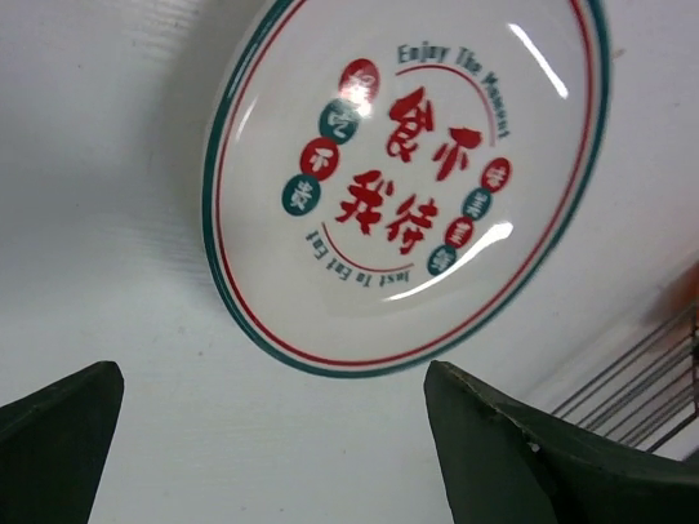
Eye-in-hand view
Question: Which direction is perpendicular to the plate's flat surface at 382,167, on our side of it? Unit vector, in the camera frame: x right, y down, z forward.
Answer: (0.48, 0.42, -0.77)

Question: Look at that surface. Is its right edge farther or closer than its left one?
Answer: Farther

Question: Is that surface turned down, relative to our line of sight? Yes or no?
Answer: Yes

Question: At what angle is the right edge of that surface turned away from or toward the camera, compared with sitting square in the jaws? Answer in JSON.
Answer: {"direction": "away", "degrees": 23}

